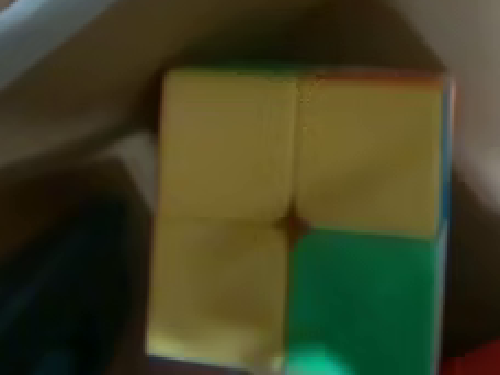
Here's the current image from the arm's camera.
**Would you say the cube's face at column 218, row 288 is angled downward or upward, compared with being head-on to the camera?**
Downward

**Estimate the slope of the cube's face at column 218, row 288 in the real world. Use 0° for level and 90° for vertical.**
3 degrees

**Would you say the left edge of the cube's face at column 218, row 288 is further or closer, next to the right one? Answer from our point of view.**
Further

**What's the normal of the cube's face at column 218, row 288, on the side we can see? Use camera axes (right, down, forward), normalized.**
x=-0.27, y=0.12, z=-0.95

